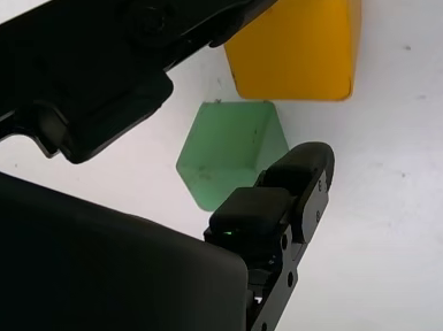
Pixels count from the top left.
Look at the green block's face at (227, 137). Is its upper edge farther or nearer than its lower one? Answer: farther
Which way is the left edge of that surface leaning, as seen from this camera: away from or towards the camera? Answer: away
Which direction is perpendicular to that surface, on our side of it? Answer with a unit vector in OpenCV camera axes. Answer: (-0.29, -0.63, -0.72)
